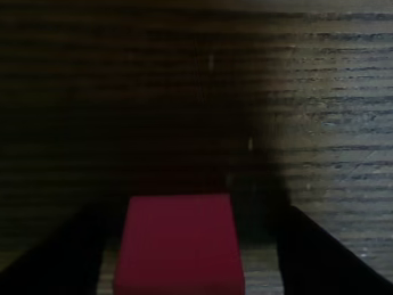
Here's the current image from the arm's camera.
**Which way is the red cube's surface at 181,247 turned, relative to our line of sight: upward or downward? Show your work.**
Normal (right, down, forward): [0.00, -0.82, -0.57]
Result: upward

